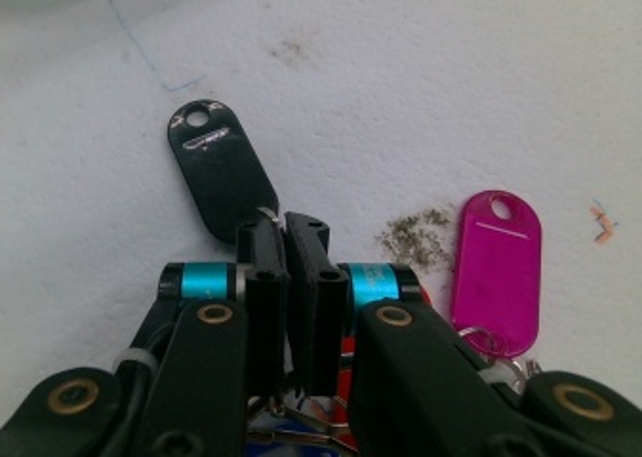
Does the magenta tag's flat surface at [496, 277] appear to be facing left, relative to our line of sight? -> no
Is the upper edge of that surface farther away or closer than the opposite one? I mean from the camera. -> farther away
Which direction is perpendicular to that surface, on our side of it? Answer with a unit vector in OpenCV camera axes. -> (0.18, -0.37, -0.91)
